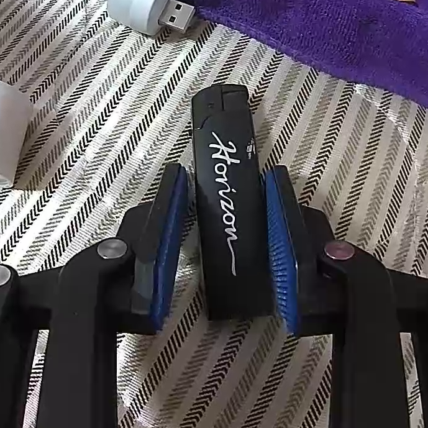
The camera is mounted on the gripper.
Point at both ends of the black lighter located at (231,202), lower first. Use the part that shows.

(239,319) and (222,84)

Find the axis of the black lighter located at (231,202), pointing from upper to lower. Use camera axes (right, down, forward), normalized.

(0.05, 0.98, -0.21)

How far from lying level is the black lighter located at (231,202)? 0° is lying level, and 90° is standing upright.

1 deg

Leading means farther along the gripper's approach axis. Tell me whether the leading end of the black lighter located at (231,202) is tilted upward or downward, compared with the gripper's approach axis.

up

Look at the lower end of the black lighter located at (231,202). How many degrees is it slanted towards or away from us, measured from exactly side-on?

towards by 15 deg

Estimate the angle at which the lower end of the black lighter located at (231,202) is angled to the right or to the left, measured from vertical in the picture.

right by 4 deg

